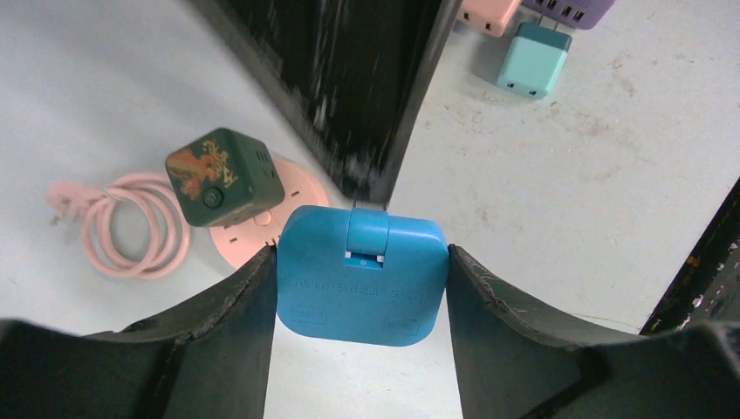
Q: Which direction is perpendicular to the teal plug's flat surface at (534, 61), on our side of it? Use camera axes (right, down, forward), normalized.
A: [-0.19, 0.09, -0.98]
